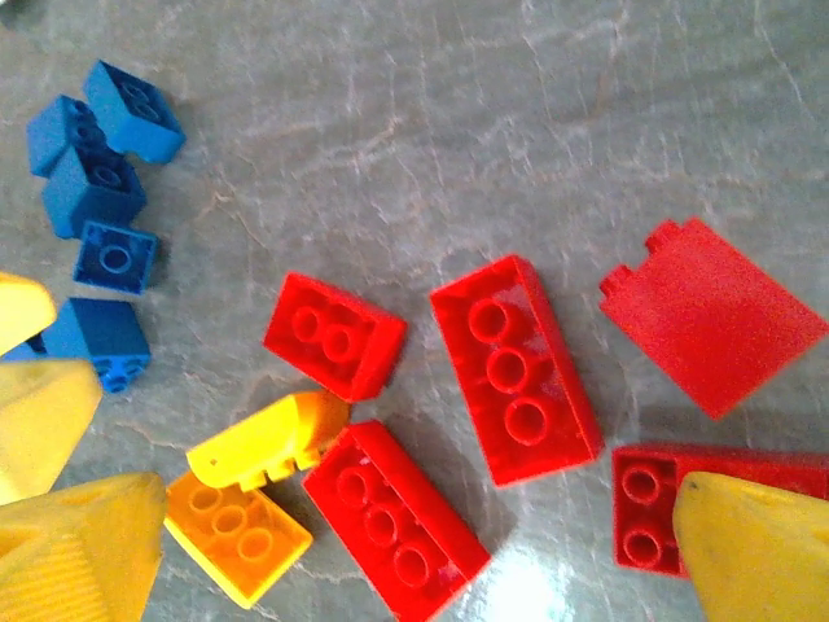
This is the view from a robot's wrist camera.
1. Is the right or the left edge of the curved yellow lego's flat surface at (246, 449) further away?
left
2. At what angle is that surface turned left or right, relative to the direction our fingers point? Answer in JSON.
{"direction": "left", "degrees": 31}
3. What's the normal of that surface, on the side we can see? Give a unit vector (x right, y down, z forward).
[-0.48, -0.04, -0.88]
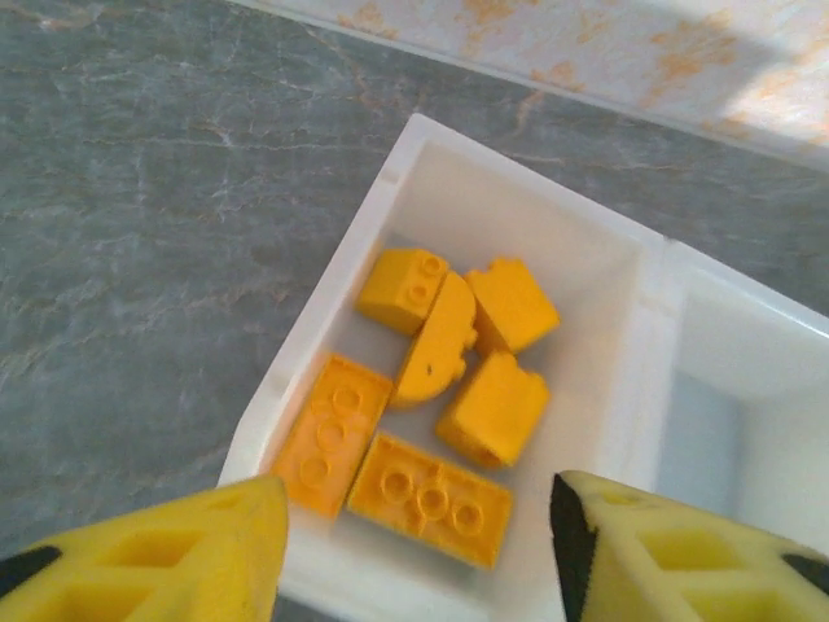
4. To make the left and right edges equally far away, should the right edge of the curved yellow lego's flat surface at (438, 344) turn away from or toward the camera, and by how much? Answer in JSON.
{"turn": "toward", "degrees": 14}
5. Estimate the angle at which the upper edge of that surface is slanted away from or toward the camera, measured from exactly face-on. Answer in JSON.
{"direction": "away", "degrees": 16}
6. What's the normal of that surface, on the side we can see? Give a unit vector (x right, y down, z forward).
[0.18, -0.34, -0.92]
